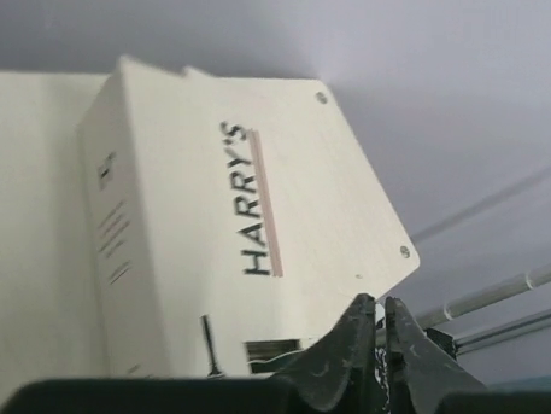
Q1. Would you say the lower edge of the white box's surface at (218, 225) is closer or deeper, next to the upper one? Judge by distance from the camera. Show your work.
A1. Normal (right, down, forward): [0.60, -0.45, -0.67]
Result: Closer.

